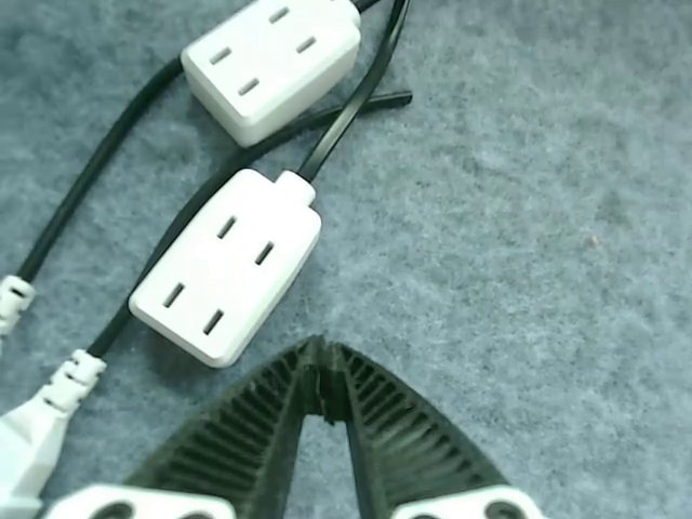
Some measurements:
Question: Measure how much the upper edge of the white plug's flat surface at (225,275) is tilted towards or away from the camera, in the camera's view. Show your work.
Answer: Normal (right, down, forward): x=0.15, y=-0.23, z=-0.96
Result: 12° away

